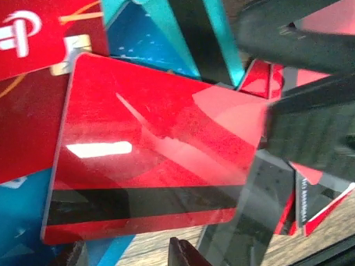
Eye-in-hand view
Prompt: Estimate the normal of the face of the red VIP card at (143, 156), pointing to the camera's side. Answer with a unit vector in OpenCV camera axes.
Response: [0.64, 0.25, -0.72]

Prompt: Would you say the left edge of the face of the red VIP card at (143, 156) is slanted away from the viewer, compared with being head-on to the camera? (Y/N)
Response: N

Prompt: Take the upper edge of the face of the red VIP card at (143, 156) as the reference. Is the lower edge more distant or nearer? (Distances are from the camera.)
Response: More distant.

